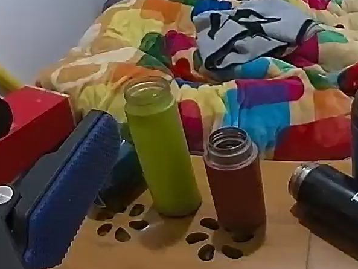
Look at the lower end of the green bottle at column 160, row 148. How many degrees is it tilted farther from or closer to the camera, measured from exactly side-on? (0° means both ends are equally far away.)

34° farther from the camera

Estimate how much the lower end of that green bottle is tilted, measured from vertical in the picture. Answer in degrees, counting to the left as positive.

-16

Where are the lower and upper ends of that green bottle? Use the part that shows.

column 181, row 216 and column 142, row 78

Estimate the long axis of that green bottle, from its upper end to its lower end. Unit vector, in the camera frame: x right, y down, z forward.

(0.19, 0.84, 0.52)

